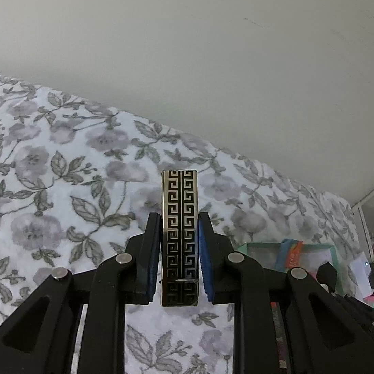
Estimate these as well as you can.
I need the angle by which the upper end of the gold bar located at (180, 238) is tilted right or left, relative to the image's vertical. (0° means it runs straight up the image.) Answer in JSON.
{"direction": "right", "degrees": 2}
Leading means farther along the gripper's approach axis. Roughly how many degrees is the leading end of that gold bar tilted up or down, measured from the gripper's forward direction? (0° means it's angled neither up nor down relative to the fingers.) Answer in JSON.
{"direction": "up", "degrees": 51}
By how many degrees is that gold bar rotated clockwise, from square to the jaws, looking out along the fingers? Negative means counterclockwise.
2
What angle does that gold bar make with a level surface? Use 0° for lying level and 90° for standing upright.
17°
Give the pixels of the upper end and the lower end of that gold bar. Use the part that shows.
(182, 170) and (177, 306)
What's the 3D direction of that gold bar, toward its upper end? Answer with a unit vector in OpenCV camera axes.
x=0.02, y=-0.95, z=0.31
